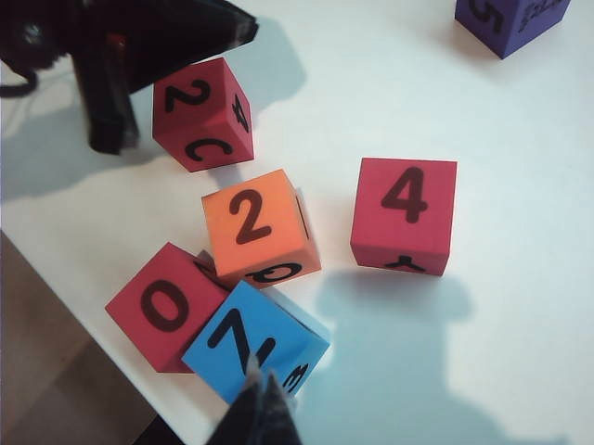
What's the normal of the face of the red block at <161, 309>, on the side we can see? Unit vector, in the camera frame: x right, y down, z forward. x=-0.24, y=-0.33, z=-0.91
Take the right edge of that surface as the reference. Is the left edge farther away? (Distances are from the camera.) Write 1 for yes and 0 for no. 1
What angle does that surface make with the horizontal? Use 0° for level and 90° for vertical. 0°
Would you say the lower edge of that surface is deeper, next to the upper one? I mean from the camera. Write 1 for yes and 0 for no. 0
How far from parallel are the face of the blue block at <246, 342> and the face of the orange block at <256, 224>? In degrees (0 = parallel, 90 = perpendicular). 0°
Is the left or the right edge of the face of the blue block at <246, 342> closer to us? right
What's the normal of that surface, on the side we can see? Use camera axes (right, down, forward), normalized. x=-0.23, y=-0.33, z=-0.91
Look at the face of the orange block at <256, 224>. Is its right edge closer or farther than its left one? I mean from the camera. closer
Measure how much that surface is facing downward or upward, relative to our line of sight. 20° up
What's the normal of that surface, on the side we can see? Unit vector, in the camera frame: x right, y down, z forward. x=-0.23, y=-0.33, z=-0.92
